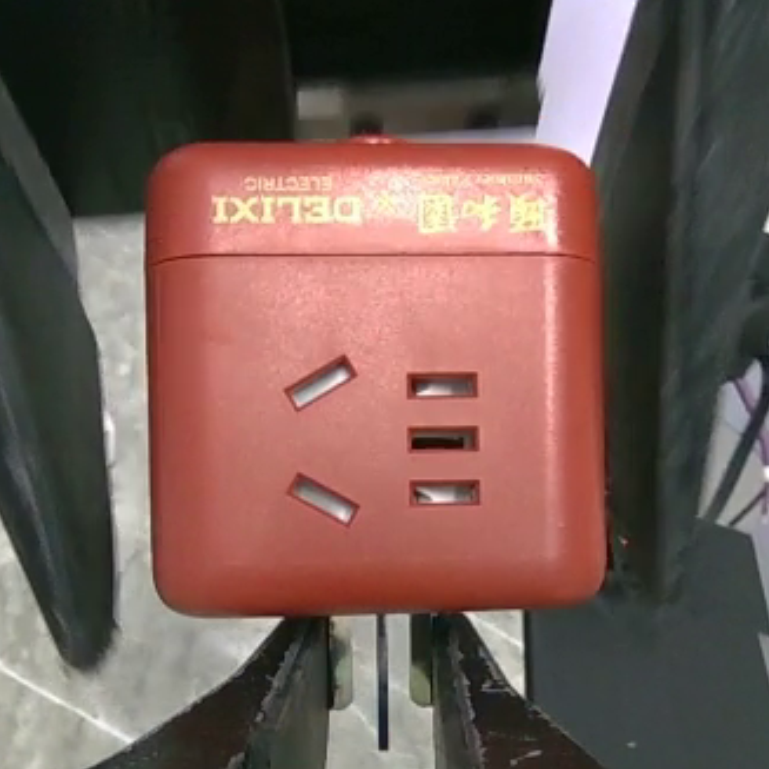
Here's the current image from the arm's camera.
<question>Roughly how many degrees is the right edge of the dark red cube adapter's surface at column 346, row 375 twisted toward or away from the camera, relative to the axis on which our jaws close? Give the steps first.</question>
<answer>Normal (right, down, forward): x=0.00, y=-0.16, z=-0.99
Line between the fingertips: x=1.00, y=0.01, z=-0.05
Result: Away from the camera by 3 degrees</answer>
